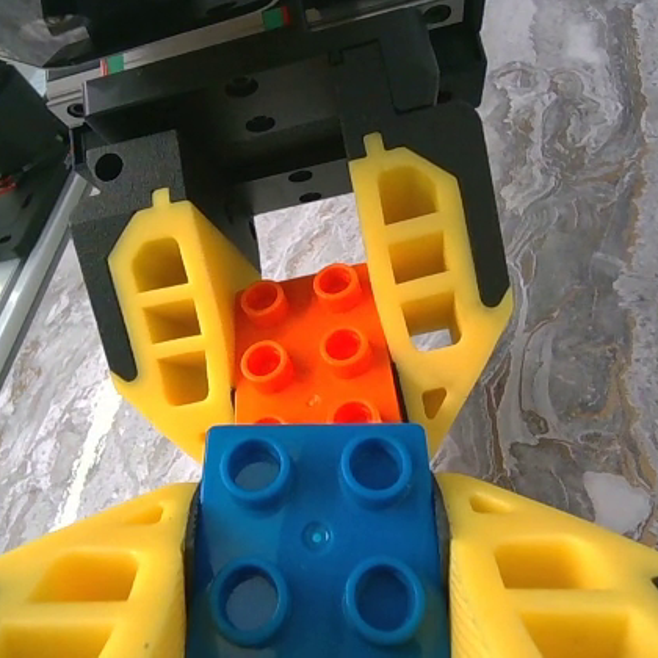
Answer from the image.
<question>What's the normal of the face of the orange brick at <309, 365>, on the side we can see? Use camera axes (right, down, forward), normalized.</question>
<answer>x=-0.20, y=-0.53, z=-0.82</answer>
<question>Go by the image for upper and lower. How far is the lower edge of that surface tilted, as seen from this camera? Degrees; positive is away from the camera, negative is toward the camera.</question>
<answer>-30</answer>
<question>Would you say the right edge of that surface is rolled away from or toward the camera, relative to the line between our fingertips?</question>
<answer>Toward</answer>
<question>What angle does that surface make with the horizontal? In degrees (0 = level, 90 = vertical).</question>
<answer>10 deg</answer>
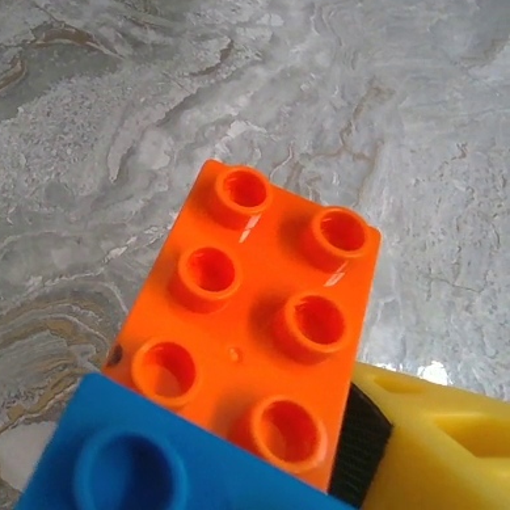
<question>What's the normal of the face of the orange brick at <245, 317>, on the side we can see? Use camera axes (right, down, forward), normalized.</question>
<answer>x=0.33, y=-0.49, z=-0.80</answer>
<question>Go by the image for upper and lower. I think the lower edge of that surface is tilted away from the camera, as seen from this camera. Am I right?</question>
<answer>No</answer>
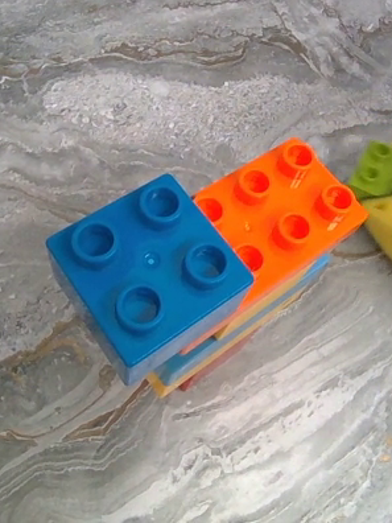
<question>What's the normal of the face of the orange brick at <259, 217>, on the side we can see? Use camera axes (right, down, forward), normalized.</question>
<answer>x=0.18, y=-0.37, z=-0.91</answer>
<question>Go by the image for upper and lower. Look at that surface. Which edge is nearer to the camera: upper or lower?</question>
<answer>Lower</answer>
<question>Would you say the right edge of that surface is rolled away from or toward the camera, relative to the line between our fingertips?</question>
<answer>Away</answer>
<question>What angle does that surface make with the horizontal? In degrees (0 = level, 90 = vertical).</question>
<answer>3 deg</answer>
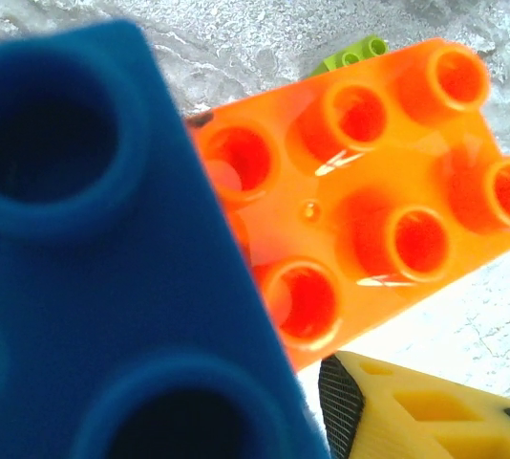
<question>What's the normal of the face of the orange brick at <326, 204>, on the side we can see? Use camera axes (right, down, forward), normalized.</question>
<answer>x=0.35, y=-0.14, z=-0.93</answer>
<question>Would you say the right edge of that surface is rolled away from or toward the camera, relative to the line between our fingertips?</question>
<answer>Away</answer>
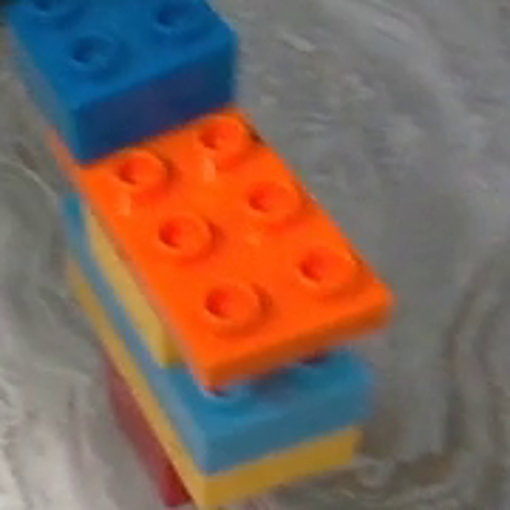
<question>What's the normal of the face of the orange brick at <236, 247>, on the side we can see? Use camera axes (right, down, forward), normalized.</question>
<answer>x=0.05, y=-0.50, z=-0.87</answer>
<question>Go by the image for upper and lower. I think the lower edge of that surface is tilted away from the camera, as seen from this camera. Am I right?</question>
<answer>No</answer>
